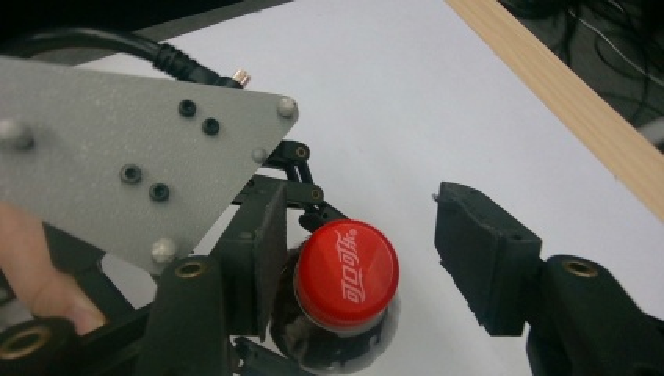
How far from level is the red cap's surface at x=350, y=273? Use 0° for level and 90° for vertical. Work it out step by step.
Normal (right, down, forward): x=0.08, y=-0.37, z=-0.93
Up: x=0.04, y=-0.42, z=-0.91
Result: 4 deg
